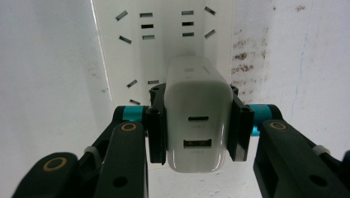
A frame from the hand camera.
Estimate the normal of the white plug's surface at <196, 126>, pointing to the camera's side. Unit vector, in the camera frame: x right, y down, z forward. x=0.04, y=0.35, z=-0.94
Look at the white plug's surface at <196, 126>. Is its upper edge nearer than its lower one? yes
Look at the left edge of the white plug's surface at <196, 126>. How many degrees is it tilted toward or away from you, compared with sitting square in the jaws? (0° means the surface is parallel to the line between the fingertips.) 2 degrees toward
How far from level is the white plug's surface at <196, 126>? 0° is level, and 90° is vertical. 6 degrees
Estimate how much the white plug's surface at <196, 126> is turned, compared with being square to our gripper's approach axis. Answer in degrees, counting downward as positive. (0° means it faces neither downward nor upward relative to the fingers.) 3
